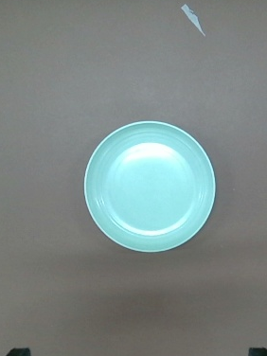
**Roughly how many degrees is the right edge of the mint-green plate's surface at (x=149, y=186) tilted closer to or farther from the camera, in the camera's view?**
2 deg closer

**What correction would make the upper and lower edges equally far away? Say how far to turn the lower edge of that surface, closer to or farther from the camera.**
Turn it 3 deg closer to the camera

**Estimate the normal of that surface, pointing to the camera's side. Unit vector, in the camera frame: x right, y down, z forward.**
x=-0.07, y=0.02, z=-1.00

